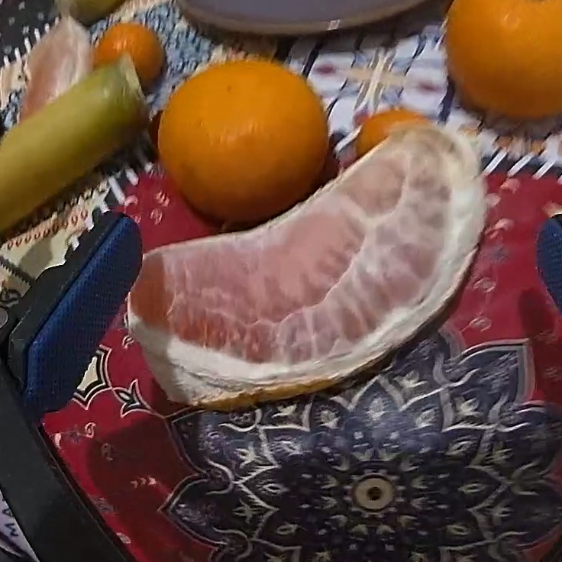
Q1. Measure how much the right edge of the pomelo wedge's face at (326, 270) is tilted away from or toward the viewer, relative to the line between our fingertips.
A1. Away by 3°.

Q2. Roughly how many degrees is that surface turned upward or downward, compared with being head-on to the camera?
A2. Up by 10°.

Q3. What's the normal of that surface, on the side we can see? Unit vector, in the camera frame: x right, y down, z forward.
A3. (-0.05, -0.16, -0.99)

